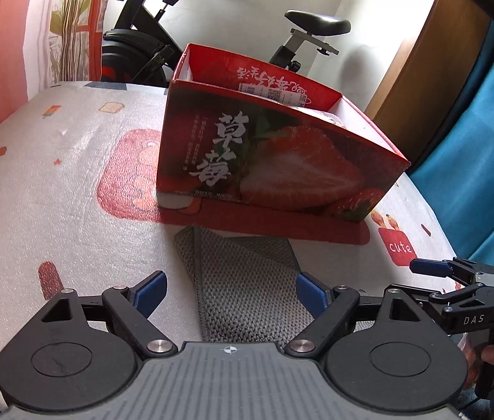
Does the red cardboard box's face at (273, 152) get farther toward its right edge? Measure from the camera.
yes
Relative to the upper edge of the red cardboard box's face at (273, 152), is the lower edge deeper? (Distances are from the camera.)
yes
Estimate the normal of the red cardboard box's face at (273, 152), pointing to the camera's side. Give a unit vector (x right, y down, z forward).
x=0.13, y=0.74, z=-0.66
